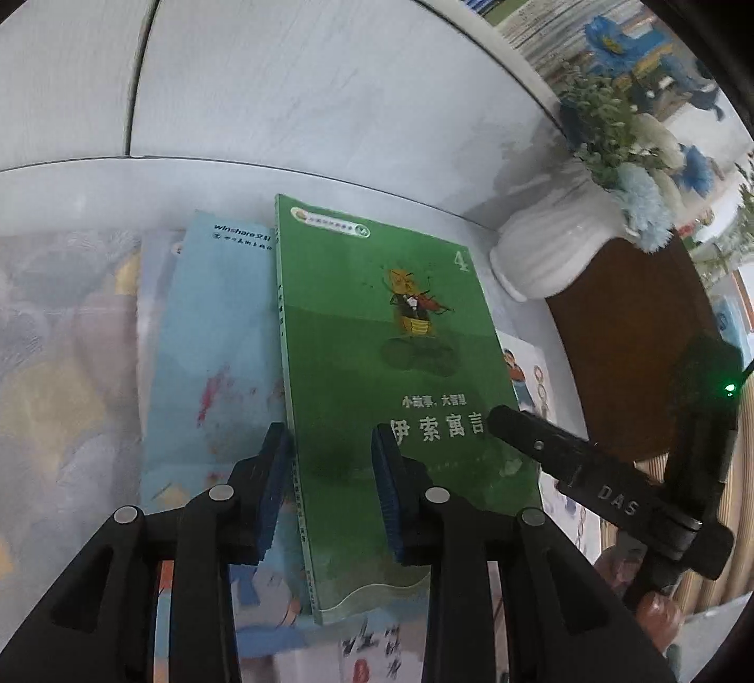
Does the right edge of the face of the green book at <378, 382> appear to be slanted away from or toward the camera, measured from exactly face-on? away
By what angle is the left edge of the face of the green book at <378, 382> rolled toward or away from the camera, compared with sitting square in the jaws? toward by 21 degrees
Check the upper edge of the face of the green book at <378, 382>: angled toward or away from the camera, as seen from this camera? away
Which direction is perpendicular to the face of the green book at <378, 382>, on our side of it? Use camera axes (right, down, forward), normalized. (0.48, -0.44, -0.76)
